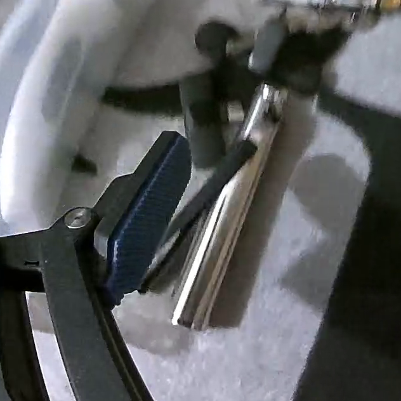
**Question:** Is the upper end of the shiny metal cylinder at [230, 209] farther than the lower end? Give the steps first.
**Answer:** Ends: upper [280, 89]; lower [182, 327]
Axis, lower to upper (right, down, forward): (0.41, -0.90, 0.16)
Result: yes

